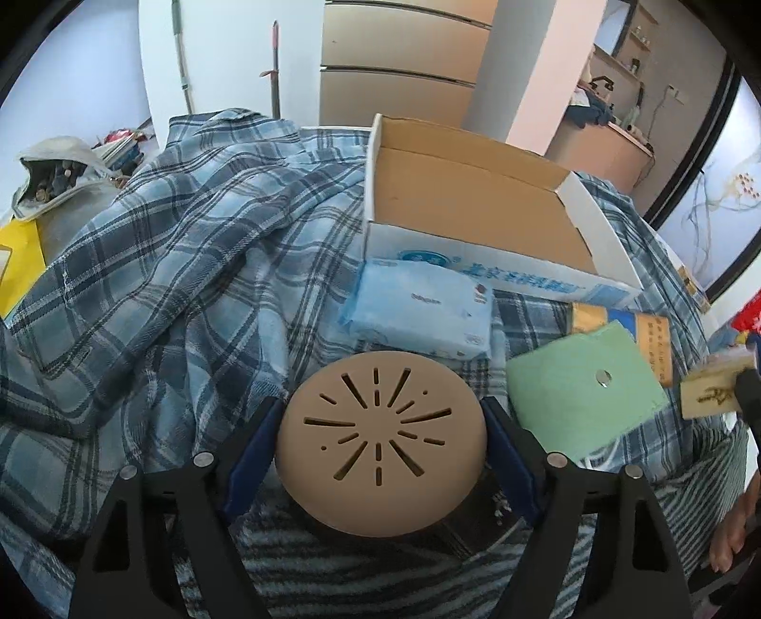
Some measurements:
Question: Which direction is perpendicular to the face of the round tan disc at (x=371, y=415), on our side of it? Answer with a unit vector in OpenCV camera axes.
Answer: [-0.07, -0.78, -0.62]

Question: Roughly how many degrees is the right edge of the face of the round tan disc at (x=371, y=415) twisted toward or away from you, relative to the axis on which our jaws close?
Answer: 5° toward

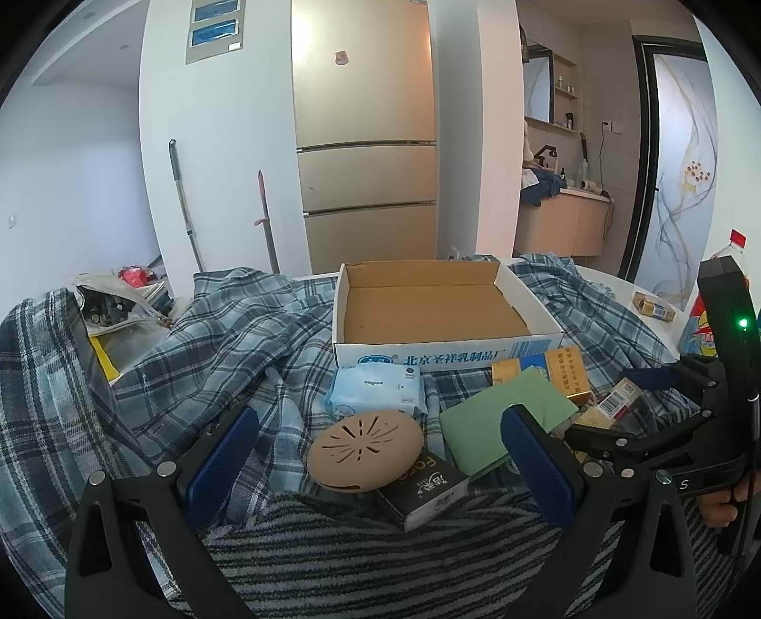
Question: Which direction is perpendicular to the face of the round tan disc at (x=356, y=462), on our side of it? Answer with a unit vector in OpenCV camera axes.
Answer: [-0.29, -0.94, -0.17]

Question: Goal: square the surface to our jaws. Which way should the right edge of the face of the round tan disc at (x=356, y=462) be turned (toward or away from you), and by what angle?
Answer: turn it 17° away from me

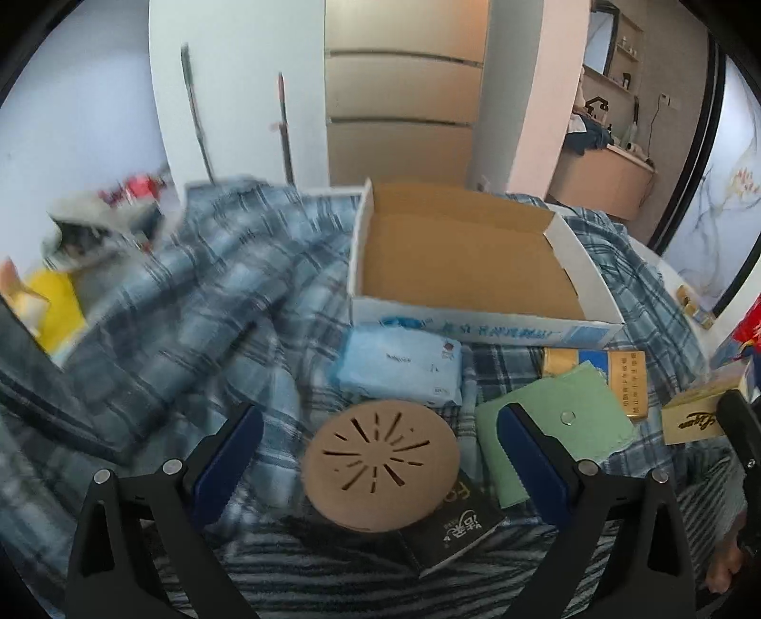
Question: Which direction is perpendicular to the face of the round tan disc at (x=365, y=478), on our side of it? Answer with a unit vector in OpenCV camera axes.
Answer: [-0.20, -0.87, -0.46]

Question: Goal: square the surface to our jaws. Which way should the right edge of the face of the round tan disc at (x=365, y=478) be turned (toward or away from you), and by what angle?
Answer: turn it 12° away from me

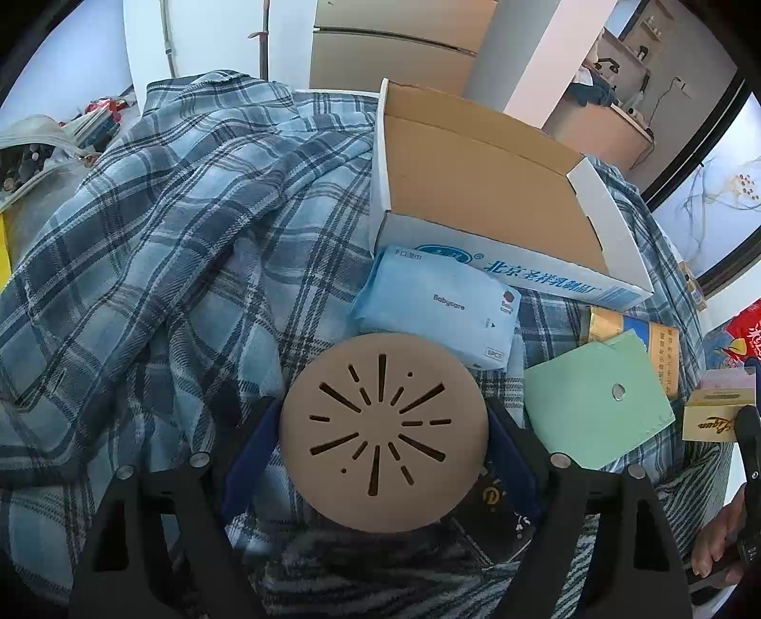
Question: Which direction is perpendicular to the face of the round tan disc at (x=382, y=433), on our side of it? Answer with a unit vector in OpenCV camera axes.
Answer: [-0.07, -0.56, -0.83]

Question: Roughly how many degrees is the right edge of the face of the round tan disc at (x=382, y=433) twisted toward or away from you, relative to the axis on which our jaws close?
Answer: 5° toward

